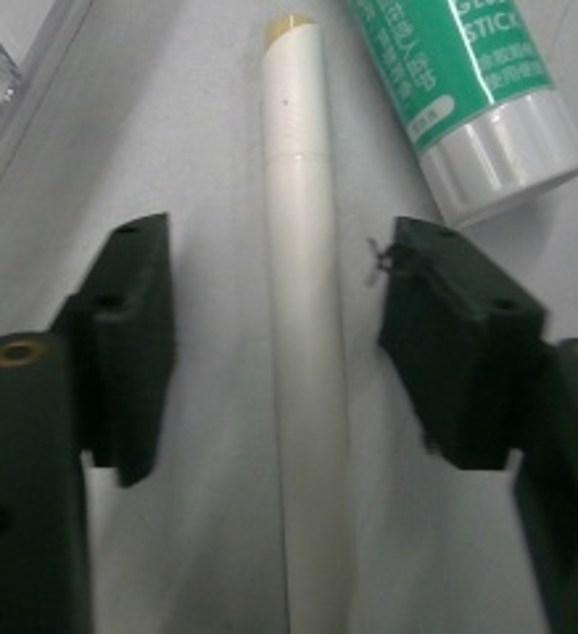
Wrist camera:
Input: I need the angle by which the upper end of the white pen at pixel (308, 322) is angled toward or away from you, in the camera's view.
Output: Away by 6°.
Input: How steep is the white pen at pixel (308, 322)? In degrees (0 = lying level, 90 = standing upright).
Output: 1°.
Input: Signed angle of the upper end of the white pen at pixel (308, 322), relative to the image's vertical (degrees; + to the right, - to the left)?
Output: -3
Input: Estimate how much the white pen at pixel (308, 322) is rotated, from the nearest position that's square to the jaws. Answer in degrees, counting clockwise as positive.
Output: -3
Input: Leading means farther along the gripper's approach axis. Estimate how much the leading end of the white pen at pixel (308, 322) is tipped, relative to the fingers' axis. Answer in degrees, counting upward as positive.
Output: 67
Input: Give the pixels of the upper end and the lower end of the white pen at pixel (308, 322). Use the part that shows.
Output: (289, 17) and (325, 632)
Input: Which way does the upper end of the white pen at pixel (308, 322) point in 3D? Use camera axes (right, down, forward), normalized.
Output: [-0.06, -0.99, 0.09]
